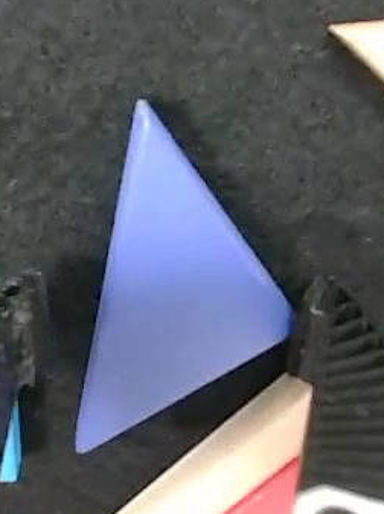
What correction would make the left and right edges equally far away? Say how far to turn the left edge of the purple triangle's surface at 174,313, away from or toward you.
Turn it 5 deg away from me
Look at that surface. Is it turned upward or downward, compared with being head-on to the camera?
Down
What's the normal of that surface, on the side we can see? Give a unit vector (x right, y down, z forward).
(0.10, 0.39, -0.92)
